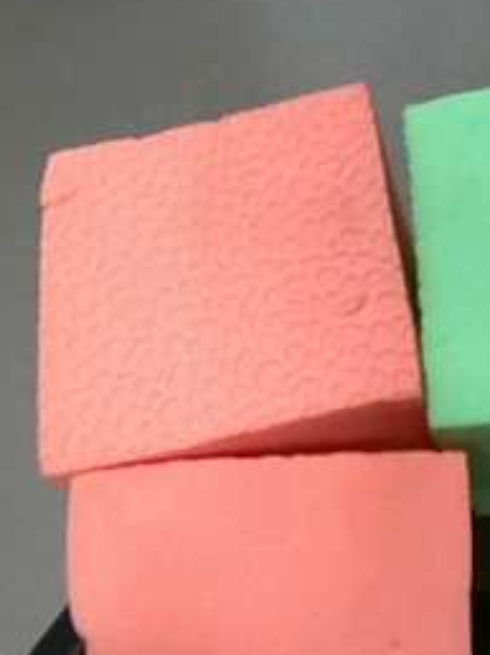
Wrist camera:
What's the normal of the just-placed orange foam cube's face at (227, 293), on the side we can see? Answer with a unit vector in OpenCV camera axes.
[-0.27, -0.40, -0.88]
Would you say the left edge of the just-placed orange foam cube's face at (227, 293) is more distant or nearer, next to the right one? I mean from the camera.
more distant
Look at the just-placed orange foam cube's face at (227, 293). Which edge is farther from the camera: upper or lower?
upper
